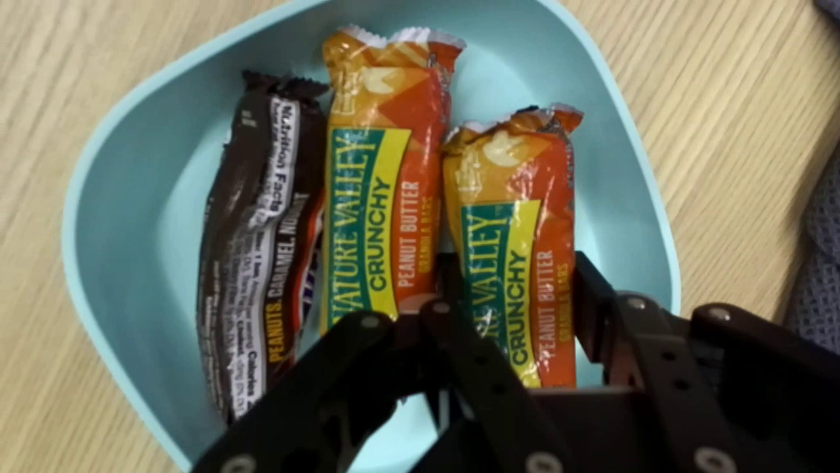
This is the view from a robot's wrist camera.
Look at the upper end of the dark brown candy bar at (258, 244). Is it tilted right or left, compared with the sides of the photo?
right
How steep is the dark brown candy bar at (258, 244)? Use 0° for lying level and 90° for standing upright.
2 deg
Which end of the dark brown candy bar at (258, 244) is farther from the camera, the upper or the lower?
the lower end
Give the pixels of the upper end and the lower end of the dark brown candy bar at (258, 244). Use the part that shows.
(286, 73) and (229, 424)
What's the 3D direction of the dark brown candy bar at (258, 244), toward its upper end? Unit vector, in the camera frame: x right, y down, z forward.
x=0.20, y=-0.97, z=-0.13
